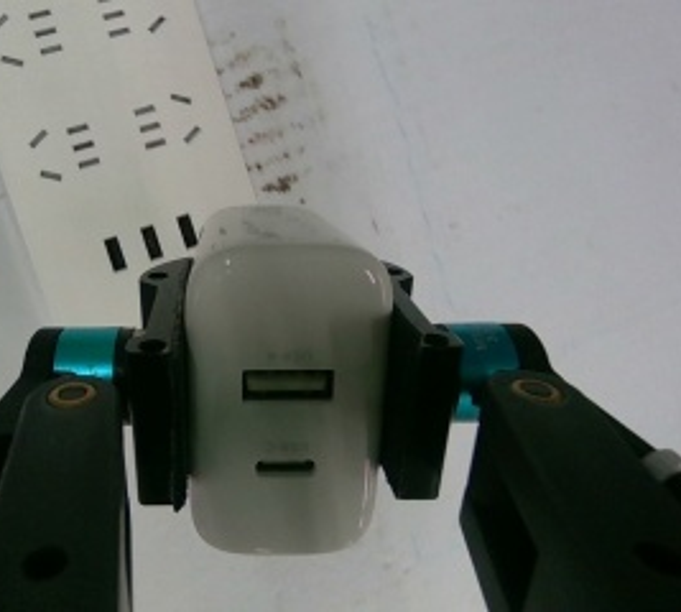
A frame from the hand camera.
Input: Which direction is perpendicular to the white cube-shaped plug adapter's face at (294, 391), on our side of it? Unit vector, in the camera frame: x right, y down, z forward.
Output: x=0.22, y=0.22, z=-0.95
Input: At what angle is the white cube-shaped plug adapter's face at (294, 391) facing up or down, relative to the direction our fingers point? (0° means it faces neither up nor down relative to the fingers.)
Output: up by 5°
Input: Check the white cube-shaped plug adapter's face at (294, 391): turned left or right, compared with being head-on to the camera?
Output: right
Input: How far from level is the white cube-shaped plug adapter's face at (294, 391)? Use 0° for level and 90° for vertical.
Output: 14°
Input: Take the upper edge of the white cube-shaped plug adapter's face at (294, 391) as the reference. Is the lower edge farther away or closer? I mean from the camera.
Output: farther away
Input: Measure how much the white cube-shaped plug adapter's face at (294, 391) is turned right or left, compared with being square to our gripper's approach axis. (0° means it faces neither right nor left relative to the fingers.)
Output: 0°
